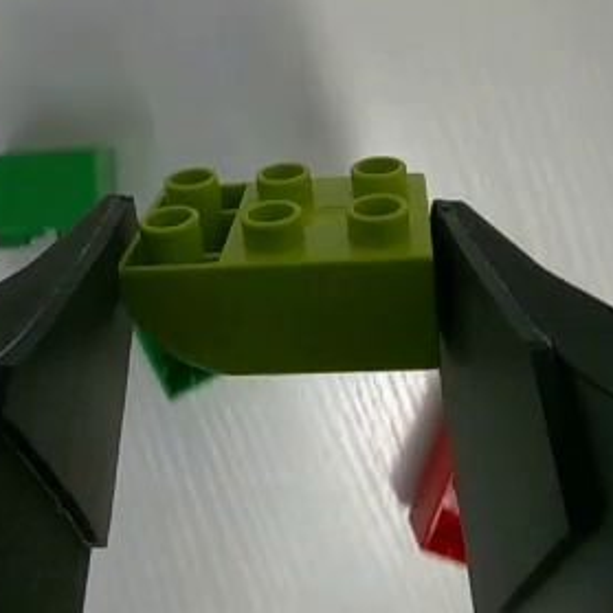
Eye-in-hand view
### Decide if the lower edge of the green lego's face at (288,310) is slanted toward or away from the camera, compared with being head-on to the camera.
away from the camera

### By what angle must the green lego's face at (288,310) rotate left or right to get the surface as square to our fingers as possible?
turn it right by 8 deg

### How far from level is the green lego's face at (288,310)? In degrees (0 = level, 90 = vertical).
24 deg

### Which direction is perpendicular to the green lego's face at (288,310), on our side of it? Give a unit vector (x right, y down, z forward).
[-0.10, 0.55, -0.83]

